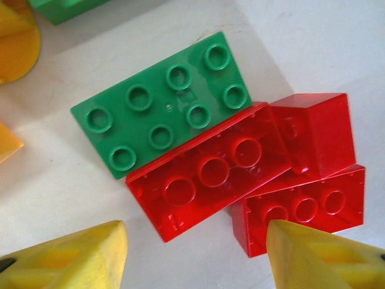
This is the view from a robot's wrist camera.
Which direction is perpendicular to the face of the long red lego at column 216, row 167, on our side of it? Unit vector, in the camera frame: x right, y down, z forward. x=0.18, y=0.17, z=-0.97
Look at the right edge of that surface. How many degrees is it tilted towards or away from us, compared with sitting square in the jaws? 11 deg away.
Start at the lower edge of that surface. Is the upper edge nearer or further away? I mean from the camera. Nearer.
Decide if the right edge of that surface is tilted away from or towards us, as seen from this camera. Away.
